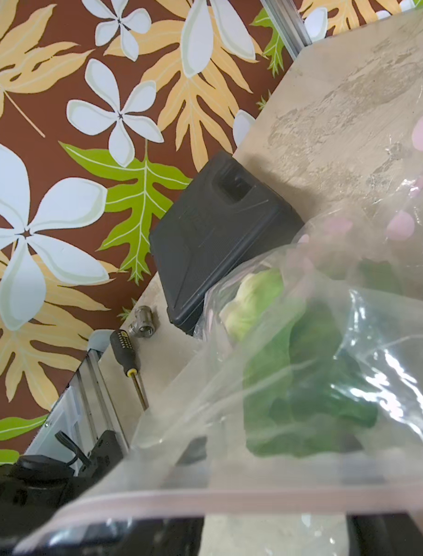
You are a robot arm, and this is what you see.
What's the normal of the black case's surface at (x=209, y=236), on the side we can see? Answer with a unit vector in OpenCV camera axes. [-0.69, -0.46, -0.56]
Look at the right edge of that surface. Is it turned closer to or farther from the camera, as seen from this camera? closer to the camera
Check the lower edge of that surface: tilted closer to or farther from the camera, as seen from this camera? closer to the camera
